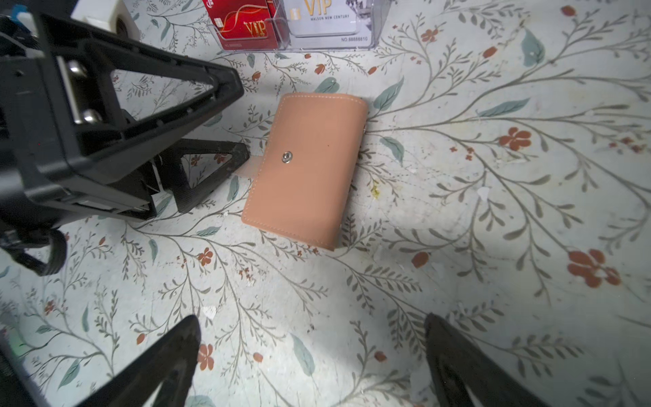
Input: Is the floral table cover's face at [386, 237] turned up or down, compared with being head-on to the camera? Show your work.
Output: Normal (right, down, forward): [-0.31, -0.28, -0.91]
Result: Up
